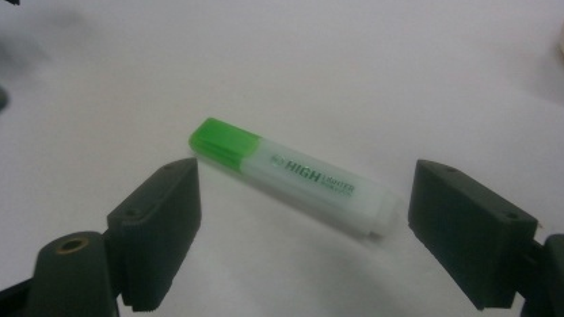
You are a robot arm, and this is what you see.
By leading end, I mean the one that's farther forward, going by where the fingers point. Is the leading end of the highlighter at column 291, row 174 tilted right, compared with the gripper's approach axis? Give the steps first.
Ends: left column 194, row 129; right column 394, row 221
Axis, right to left (right, down, forward): (-0.86, -0.39, 0.32)
Fingers: (-0.02, -0.31, 0.95)
Result: No
